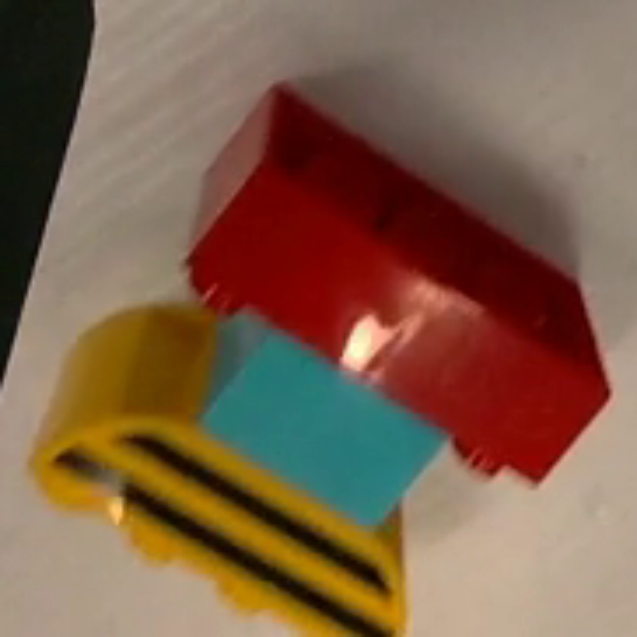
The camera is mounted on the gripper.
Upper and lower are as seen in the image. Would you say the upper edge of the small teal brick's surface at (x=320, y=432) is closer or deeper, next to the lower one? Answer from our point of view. Closer.
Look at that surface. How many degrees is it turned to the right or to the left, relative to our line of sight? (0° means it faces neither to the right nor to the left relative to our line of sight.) 0°.
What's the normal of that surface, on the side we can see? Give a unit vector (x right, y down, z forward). x=-0.01, y=0.50, z=-0.87
